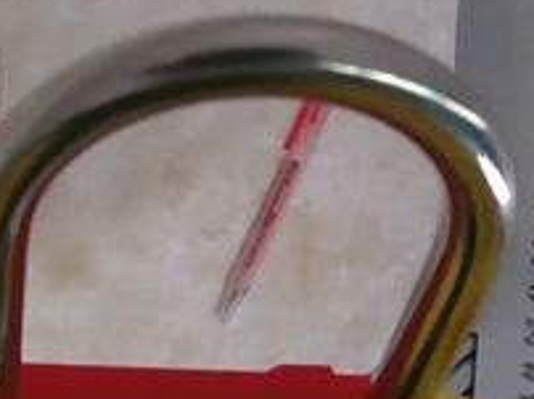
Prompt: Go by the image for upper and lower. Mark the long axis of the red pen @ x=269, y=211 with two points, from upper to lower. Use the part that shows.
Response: x=318, y=103 and x=220, y=320

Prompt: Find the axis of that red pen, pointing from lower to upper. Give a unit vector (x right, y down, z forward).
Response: [0.41, -0.88, 0.23]

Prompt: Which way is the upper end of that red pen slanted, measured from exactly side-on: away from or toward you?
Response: Away

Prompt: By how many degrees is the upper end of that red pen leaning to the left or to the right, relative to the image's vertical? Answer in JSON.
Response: {"direction": "right", "degrees": 24}

